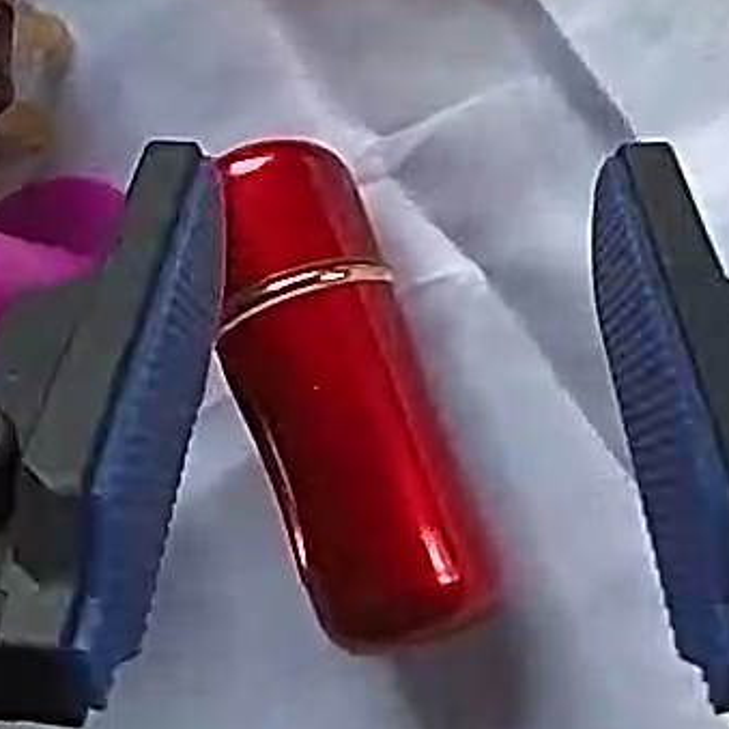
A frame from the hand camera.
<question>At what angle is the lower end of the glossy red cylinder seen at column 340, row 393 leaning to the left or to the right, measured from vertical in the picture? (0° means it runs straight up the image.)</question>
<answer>17 deg to the right</answer>
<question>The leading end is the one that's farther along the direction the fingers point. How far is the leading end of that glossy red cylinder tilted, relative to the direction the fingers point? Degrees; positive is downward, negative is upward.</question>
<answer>-40</answer>
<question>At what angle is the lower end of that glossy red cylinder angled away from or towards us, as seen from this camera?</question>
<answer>11 deg towards us</answer>
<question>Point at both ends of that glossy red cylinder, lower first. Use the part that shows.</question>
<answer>column 420, row 642 and column 266, row 139</answer>
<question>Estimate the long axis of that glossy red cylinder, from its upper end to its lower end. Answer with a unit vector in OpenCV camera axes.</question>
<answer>(0.28, 0.94, -0.20)</answer>
